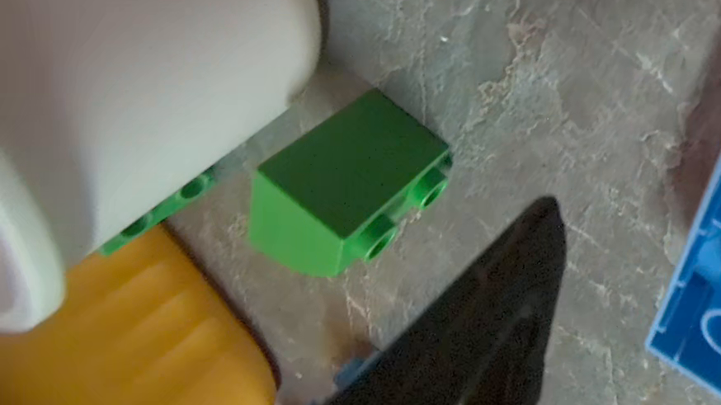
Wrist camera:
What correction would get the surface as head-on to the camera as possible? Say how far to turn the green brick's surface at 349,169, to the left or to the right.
turn it 3° to the left
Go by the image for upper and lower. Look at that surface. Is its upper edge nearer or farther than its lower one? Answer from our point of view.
farther
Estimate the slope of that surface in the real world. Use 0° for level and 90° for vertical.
89°
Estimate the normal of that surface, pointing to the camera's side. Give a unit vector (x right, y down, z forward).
(0.06, -0.47, -0.88)
